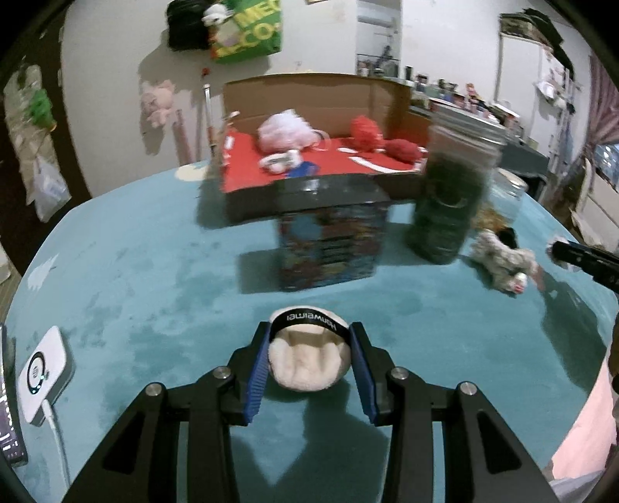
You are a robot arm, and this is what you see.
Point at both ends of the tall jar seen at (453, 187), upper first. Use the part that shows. (473, 114) and (425, 258)
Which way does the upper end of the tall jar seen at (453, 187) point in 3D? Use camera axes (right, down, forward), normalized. (0.02, -0.75, -0.67)
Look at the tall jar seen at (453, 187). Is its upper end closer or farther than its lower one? closer
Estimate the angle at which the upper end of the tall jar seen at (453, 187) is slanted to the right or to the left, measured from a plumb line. 1 degree to the right
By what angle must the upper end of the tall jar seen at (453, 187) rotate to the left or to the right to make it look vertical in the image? turn it 19 degrees to the left
